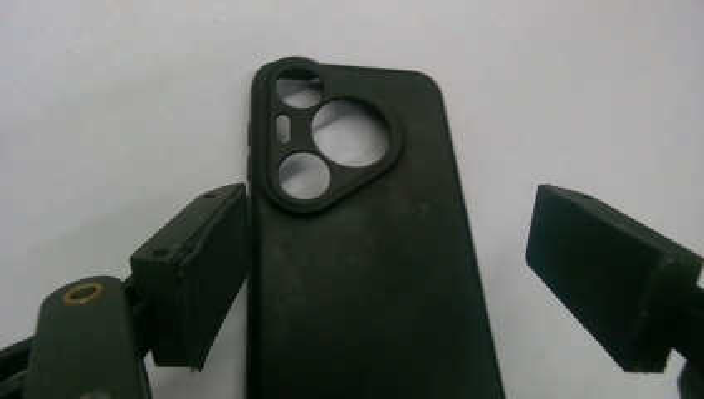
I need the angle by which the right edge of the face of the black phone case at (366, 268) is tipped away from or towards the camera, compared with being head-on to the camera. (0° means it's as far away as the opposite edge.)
12° away from the camera.
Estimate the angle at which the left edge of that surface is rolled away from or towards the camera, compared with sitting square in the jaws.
10° towards the camera.
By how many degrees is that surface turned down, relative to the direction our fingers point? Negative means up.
-38
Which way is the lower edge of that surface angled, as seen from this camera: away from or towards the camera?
Towards the camera.
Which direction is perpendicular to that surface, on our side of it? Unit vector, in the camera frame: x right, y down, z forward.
[0.18, -0.35, -0.92]
